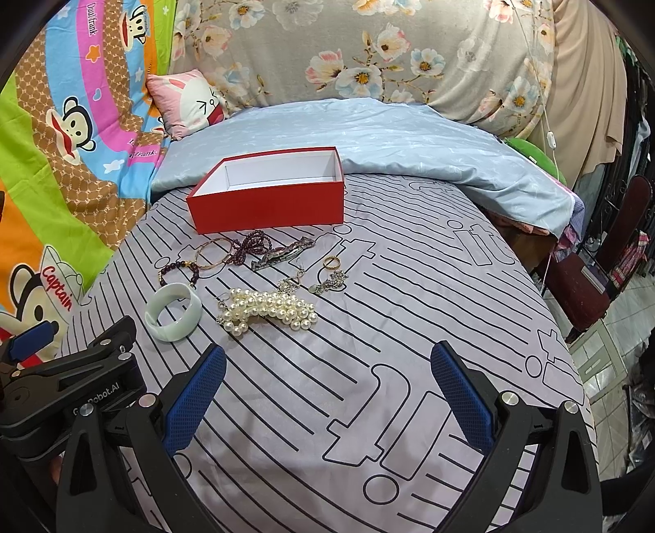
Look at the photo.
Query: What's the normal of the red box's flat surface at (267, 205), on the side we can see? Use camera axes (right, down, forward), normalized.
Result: (0.03, 0.68, -0.73)
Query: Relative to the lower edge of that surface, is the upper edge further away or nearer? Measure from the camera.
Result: Nearer.
